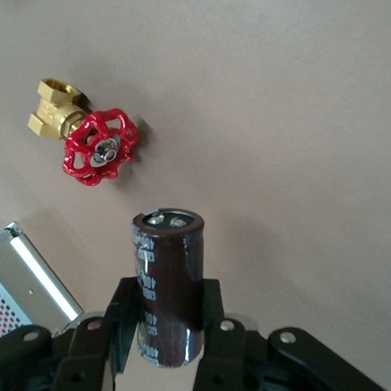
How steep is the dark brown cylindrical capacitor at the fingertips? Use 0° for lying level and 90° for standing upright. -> 2 degrees
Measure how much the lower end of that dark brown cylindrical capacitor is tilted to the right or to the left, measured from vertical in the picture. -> right by 3 degrees
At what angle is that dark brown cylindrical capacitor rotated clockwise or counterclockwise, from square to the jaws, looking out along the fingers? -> CCW by 1 degree
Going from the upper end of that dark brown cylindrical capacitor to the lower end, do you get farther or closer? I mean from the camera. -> farther
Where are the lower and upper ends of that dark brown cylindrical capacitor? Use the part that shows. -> (174, 367) and (167, 208)
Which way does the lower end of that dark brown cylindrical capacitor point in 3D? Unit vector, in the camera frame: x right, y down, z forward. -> (0.03, 0.97, 0.26)
